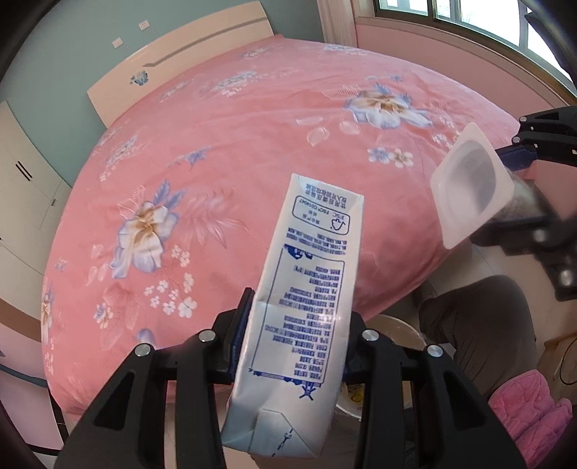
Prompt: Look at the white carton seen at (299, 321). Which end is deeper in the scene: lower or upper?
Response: the upper end

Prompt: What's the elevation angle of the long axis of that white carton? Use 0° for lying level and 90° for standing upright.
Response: 1°

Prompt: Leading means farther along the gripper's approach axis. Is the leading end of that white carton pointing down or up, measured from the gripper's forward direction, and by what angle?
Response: 46° up

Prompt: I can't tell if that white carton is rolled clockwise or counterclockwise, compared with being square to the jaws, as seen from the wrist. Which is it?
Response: clockwise

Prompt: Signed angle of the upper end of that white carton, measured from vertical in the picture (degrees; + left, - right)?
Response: -13

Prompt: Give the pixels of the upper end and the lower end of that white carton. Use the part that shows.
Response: (327, 180) and (264, 457)

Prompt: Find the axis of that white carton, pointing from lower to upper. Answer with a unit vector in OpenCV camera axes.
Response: [0.23, -0.84, 0.49]

